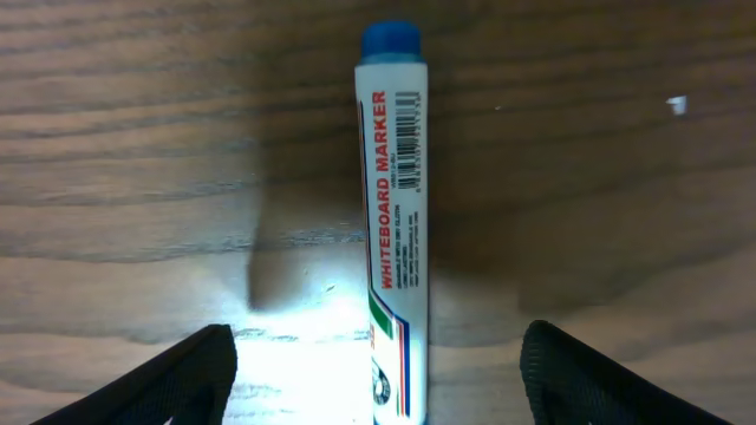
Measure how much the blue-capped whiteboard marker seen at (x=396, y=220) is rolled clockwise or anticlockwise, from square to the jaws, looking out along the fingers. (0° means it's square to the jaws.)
Anticlockwise by 2 degrees
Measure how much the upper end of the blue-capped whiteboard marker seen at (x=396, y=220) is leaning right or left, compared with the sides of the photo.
Left by 1 degree
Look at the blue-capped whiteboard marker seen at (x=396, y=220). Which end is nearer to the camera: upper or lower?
The upper end
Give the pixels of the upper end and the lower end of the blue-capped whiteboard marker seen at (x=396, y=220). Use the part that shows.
(x=392, y=21) and (x=399, y=424)
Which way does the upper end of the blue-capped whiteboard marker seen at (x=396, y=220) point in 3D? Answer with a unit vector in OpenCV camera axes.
[-0.03, -0.96, -0.26]
